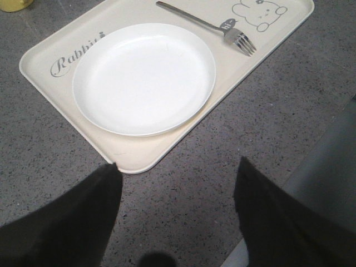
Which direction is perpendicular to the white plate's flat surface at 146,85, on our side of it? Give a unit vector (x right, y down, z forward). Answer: (-0.08, -0.47, -0.88)
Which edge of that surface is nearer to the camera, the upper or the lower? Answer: Lower
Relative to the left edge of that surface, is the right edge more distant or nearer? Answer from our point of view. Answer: Nearer
